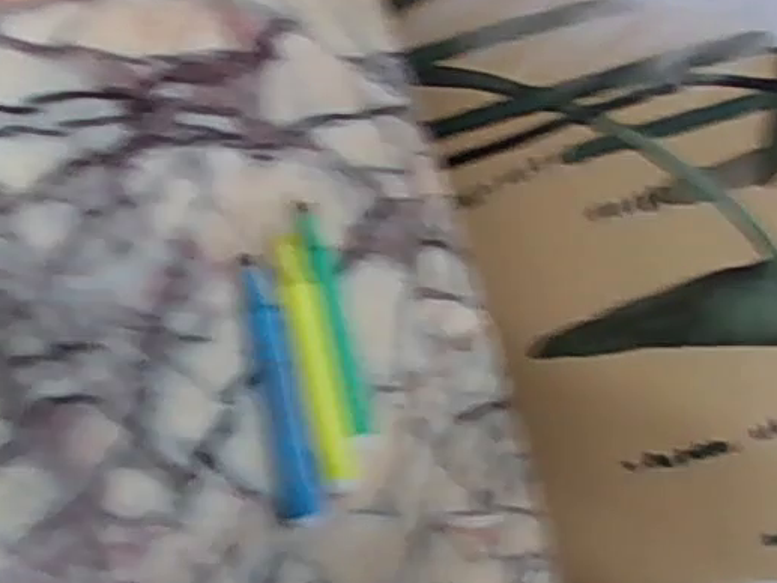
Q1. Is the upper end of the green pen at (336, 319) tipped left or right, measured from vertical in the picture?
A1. left

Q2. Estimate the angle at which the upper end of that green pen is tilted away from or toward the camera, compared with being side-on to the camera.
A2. away by 3°

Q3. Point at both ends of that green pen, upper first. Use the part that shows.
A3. (303, 203) and (369, 434)

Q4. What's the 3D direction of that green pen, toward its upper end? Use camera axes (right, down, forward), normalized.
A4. x=-0.28, y=-0.96, z=0.07

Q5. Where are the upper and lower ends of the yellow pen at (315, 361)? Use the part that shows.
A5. (285, 234) and (344, 487)

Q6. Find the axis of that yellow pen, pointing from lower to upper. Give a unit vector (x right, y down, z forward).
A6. x=-0.24, y=-0.97, z=0.11

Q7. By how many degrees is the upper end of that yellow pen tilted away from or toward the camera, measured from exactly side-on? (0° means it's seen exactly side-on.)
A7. away by 3°

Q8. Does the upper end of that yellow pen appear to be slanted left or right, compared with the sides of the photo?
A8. left

